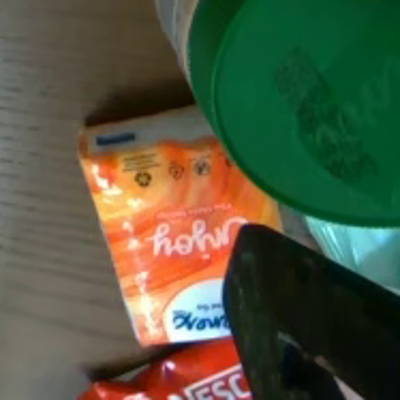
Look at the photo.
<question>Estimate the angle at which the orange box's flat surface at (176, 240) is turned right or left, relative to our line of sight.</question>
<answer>6 deg right</answer>
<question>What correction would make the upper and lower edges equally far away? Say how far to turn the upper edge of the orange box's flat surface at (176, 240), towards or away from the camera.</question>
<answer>Turn it 35 deg away from the camera</answer>
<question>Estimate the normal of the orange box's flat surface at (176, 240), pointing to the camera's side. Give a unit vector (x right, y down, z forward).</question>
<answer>x=0.12, y=0.53, z=-0.84</answer>
